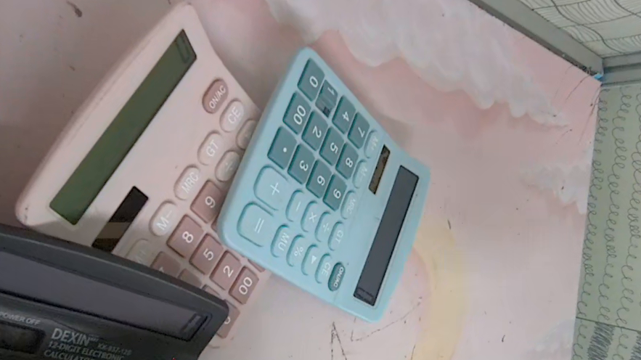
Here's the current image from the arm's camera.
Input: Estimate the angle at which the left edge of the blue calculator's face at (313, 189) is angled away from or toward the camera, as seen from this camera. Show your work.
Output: Normal (right, down, forward): x=0.71, y=0.07, z=-0.70
Result: 45° toward
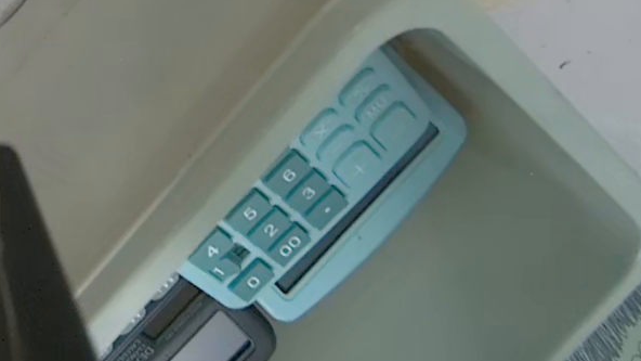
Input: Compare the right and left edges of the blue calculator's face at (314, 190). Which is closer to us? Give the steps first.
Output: Normal (right, down, forward): x=0.58, y=0.66, z=-0.48
Result: left
